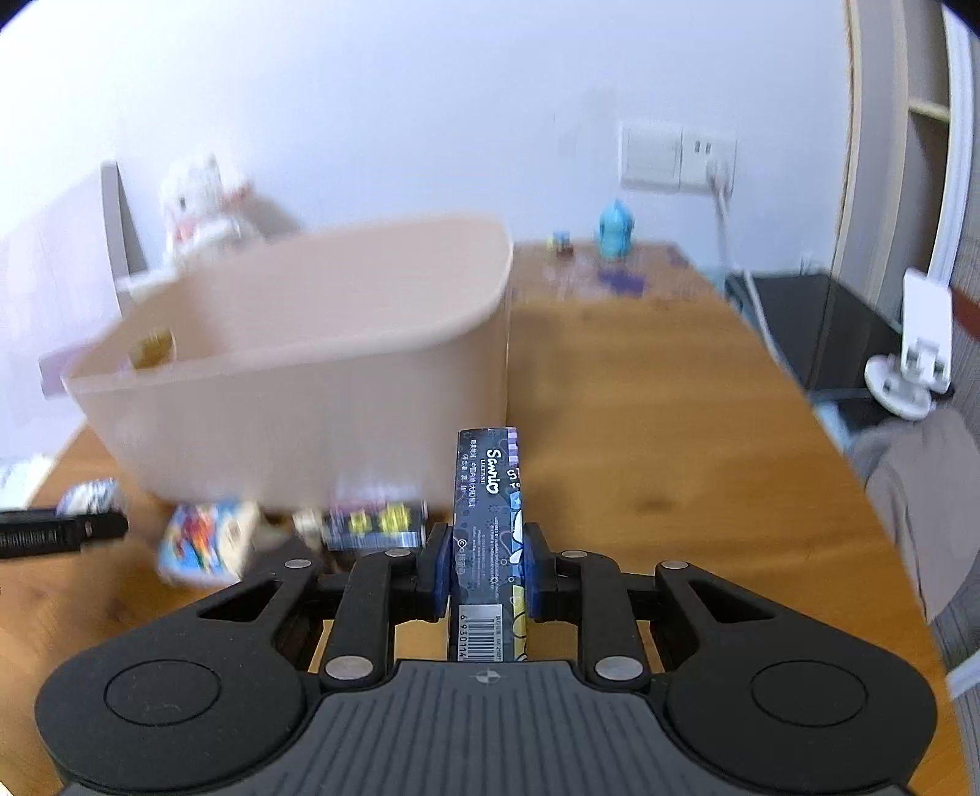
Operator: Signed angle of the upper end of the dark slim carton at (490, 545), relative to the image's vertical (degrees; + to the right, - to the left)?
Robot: 1
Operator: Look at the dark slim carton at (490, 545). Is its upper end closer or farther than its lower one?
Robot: Farther
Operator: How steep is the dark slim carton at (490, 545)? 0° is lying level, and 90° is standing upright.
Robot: 5°
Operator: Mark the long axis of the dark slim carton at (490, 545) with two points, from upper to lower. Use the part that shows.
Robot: (492, 427) and (489, 662)
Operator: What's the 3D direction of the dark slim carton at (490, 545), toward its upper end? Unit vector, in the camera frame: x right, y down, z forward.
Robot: (0.01, -0.66, 0.75)
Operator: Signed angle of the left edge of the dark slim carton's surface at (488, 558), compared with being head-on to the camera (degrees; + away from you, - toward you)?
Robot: 3
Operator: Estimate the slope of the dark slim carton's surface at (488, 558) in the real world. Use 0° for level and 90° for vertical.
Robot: 5°
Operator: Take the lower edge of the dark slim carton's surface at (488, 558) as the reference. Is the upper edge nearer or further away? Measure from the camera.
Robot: Further away
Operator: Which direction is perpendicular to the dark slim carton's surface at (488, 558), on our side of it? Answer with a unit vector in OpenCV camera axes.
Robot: (-0.04, -0.75, -0.66)
